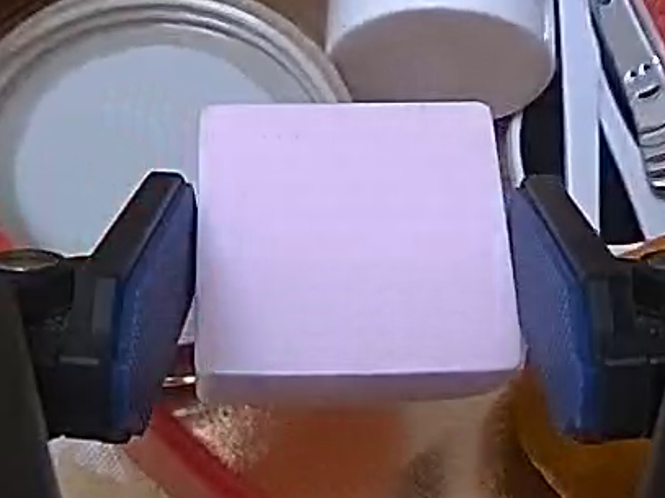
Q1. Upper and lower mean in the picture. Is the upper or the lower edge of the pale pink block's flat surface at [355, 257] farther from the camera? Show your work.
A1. Normal (right, down, forward): (0.00, -0.43, -0.90)
Result: Upper

